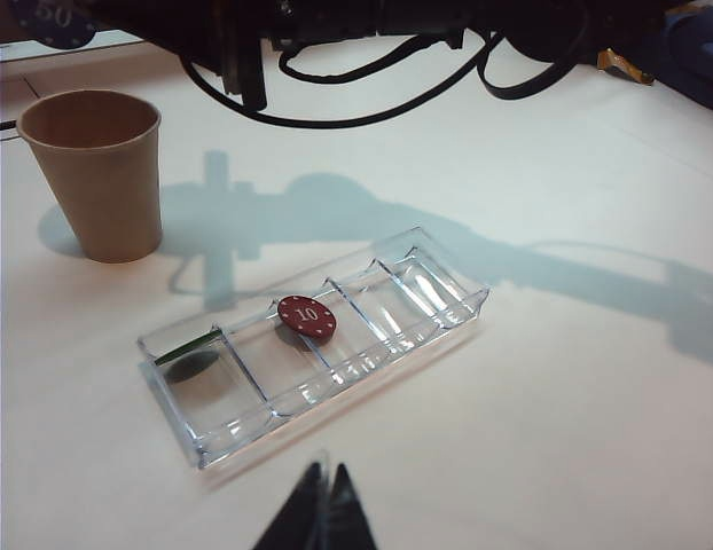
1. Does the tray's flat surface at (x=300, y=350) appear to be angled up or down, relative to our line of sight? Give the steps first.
Normal (right, down, forward): (0.09, -0.73, -0.68)
Result: Up
